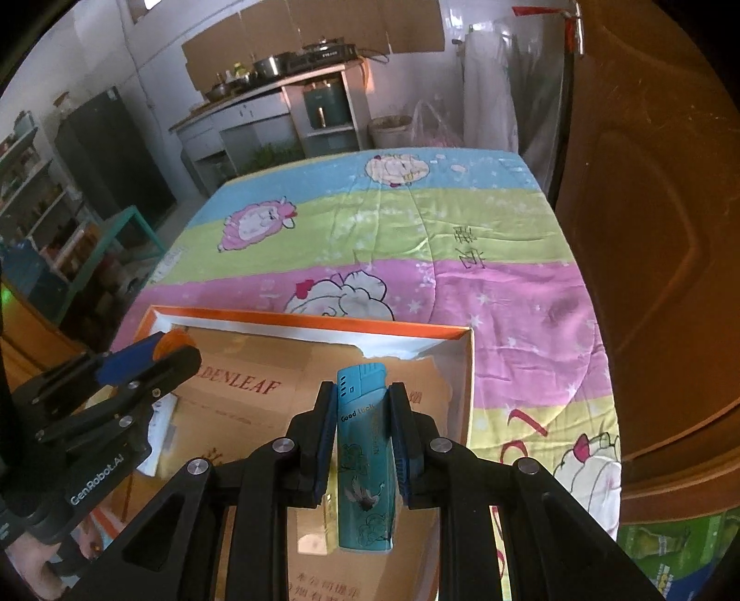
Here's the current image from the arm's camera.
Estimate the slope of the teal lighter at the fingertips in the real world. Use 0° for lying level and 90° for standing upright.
6°
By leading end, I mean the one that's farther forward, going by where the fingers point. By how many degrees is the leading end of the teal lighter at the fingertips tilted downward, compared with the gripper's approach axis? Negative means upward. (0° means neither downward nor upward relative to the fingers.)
-45
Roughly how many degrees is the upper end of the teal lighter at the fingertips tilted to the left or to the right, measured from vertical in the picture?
2° to the left
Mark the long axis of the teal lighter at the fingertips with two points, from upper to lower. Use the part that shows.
column 361, row 363 and column 368, row 552
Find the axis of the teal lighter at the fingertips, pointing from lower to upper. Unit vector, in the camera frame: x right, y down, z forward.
x=-0.04, y=-0.84, z=0.55
